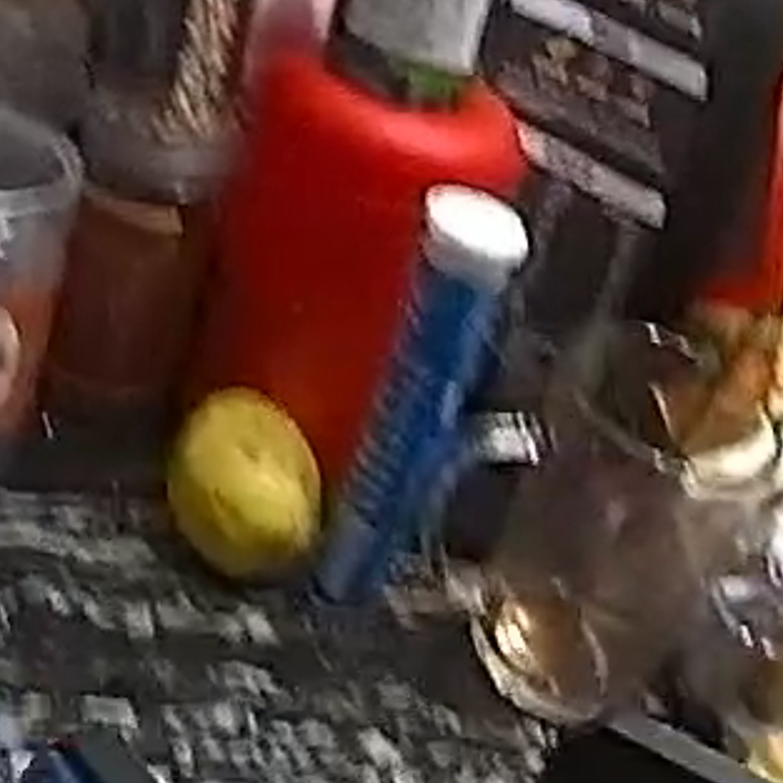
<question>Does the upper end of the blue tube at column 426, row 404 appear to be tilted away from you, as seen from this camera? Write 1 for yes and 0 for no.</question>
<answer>0</answer>
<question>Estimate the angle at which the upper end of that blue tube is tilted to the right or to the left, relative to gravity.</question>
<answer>To the left by 3 deg.</answer>
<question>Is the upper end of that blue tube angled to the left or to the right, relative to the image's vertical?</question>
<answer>To the right.</answer>
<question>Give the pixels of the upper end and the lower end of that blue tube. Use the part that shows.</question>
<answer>column 487, row 194 and column 353, row 611</answer>
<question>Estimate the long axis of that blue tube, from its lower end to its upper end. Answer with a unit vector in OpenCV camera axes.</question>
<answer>[0.27, -0.84, -0.47]</answer>
